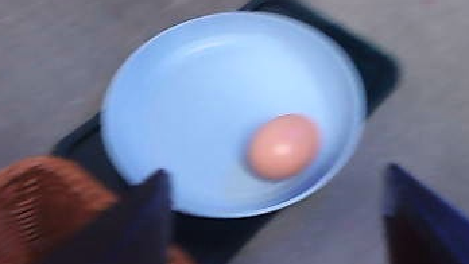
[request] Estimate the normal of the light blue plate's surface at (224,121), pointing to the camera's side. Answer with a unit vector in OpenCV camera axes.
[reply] [-0.05, -0.58, -0.82]
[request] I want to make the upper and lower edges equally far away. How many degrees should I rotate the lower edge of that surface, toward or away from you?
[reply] Turn it 36 degrees away from me
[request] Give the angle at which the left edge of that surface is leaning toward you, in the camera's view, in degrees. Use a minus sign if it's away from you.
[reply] -4
